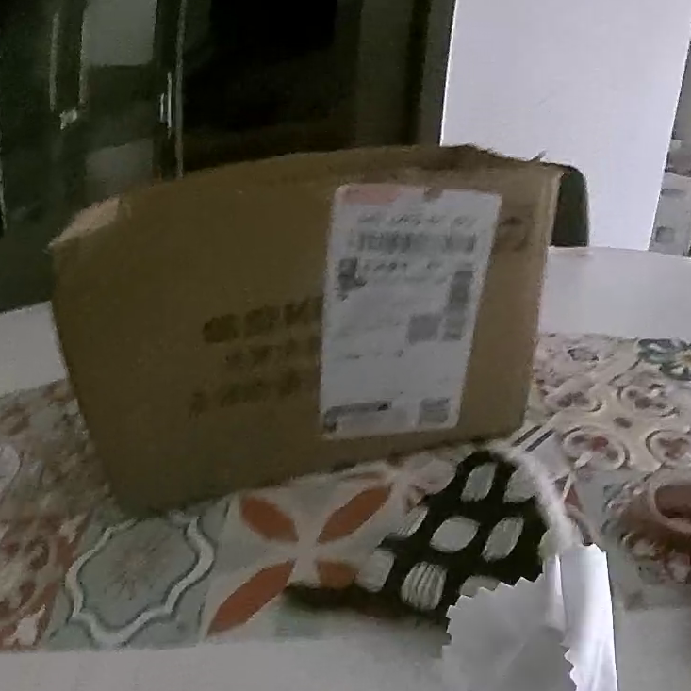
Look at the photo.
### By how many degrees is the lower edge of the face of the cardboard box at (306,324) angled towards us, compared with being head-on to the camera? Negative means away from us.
-22

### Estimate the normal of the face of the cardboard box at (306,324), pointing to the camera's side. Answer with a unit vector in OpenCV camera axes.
x=0.16, y=0.40, z=-0.90

